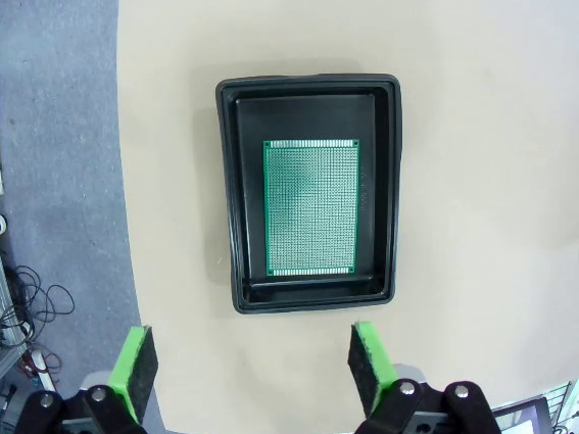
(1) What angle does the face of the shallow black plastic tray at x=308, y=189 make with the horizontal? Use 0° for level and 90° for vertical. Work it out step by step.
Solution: Normal (right, down, forward): x=0.06, y=0.28, z=-0.96
Up: x=0.07, y=0.28, z=-0.96
Result: 0°.
